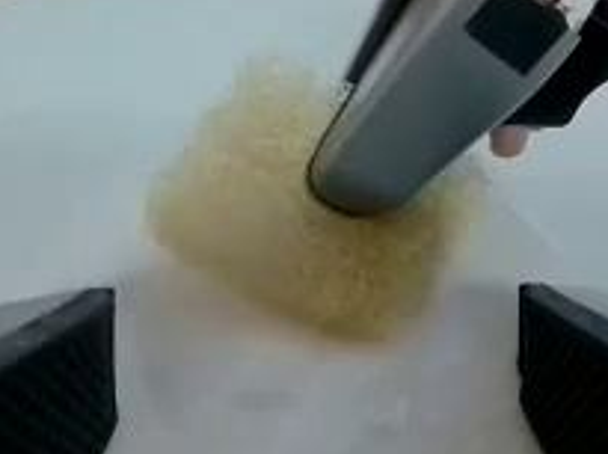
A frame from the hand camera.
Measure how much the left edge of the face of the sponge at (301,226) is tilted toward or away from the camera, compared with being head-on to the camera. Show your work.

Normal (right, down, forward): [0.13, 0.16, -0.98]
Result: toward the camera by 7°

